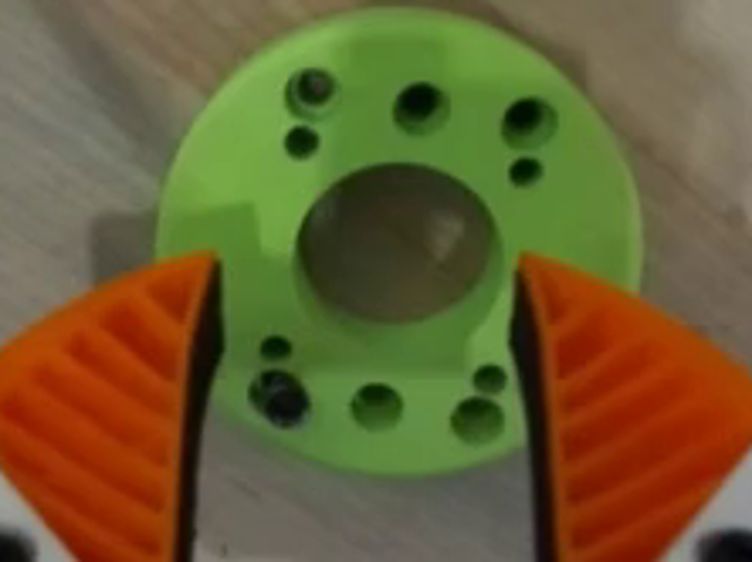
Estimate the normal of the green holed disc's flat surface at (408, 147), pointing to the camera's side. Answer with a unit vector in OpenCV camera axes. x=0.01, y=0.34, z=-0.94
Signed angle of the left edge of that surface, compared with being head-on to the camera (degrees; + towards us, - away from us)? 2
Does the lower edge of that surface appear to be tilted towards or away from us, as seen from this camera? Away.
